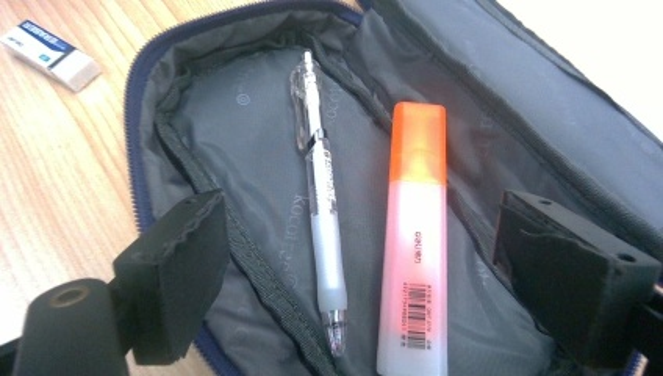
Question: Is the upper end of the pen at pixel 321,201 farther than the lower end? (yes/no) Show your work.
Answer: Ends: upper 301,51; lower 341,355
Axis, lower to upper (right, down, forward): x=-0.13, y=-0.90, z=0.41
Result: Yes.

